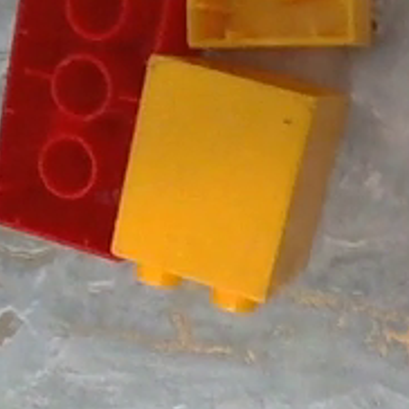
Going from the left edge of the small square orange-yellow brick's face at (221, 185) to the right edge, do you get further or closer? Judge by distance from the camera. Closer.
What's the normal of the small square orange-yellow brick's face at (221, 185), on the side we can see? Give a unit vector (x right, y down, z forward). [-0.34, 0.14, -0.93]
